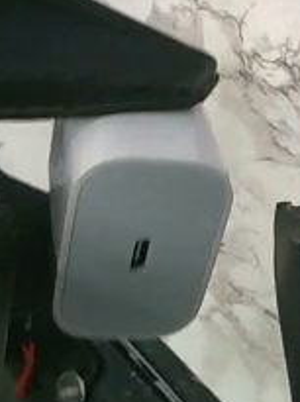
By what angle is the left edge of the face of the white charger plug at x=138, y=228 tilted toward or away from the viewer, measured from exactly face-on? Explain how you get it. Normal (right, down, forward): (0.12, 0.64, -0.76)
Result: 8 degrees toward the viewer
